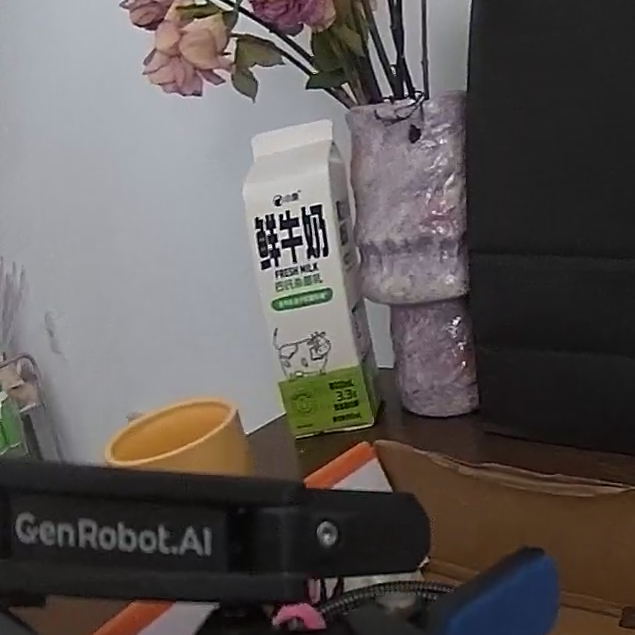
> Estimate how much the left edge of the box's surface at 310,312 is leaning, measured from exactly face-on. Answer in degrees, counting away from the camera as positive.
13
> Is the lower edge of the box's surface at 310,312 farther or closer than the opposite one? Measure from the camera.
farther
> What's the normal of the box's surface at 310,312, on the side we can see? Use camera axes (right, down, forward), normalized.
(-0.21, 0.23, -0.95)
